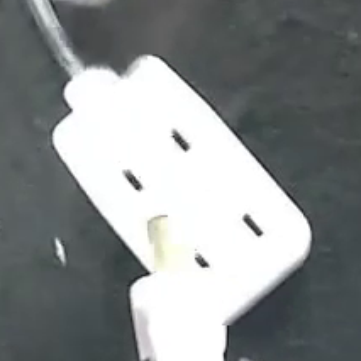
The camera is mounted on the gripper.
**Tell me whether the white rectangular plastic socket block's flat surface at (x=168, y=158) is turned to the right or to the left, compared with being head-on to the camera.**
Left.

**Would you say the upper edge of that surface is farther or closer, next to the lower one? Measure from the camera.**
Farther.

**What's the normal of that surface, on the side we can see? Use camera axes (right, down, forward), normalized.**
[-0.13, -0.29, -0.95]

